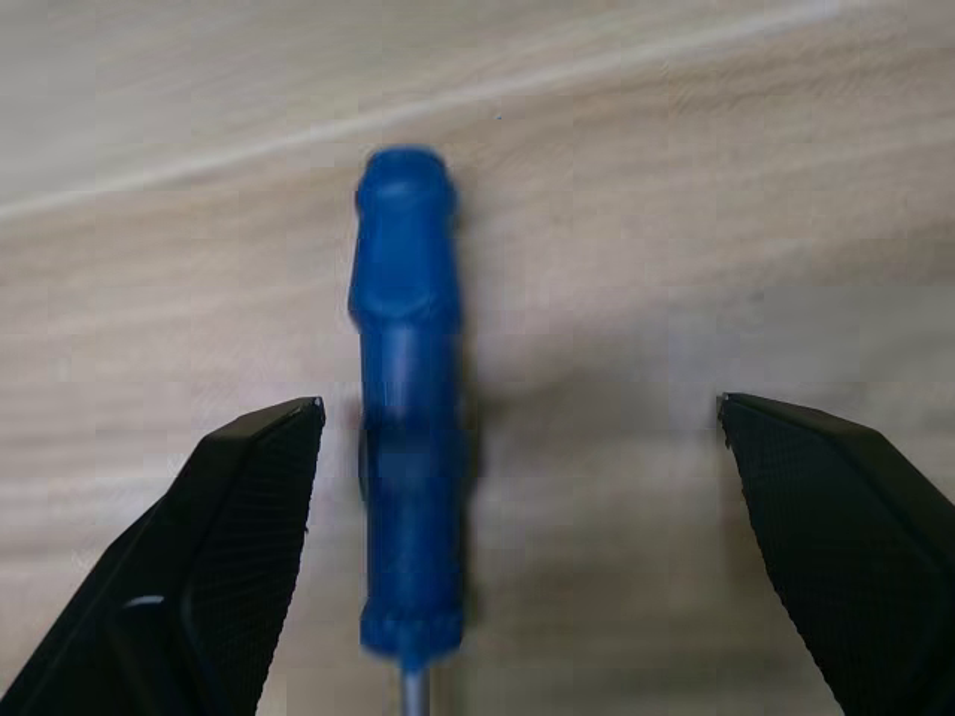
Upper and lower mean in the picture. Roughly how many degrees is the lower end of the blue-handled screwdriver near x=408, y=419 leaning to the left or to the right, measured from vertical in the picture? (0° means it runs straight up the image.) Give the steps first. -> Ends: lower x=416, y=715; upper x=401, y=146
Result: To the right by 1°
